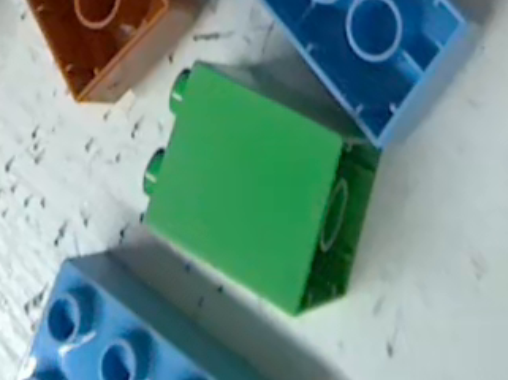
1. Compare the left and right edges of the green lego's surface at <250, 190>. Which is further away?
The left edge.
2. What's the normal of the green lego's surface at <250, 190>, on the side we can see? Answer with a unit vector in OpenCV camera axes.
x=-0.38, y=0.02, z=-0.92
